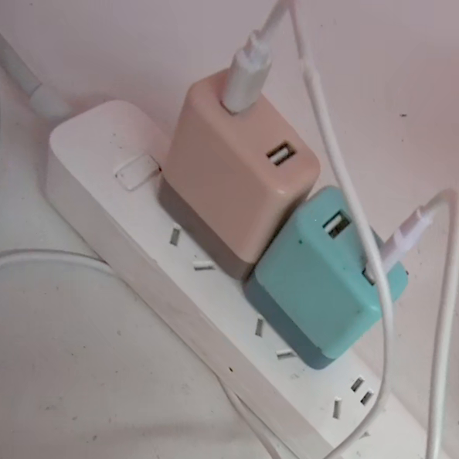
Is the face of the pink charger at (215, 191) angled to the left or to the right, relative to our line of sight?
To the left.
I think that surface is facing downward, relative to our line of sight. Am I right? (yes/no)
Yes.
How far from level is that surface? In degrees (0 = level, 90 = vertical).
80°.
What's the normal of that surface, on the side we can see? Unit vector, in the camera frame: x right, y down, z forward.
x=-0.61, y=0.40, z=-0.69
